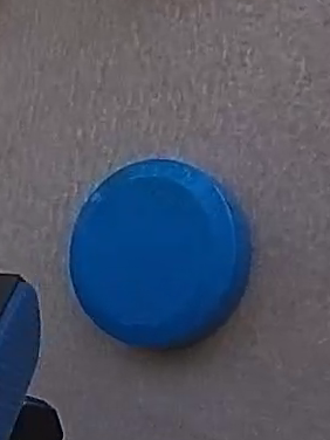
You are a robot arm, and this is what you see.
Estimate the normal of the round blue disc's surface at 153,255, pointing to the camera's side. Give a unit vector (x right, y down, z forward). (-0.46, -0.18, -0.87)
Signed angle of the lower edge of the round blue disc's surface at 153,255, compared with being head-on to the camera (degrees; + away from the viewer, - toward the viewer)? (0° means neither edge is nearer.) -9
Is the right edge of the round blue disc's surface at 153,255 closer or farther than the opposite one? Closer.
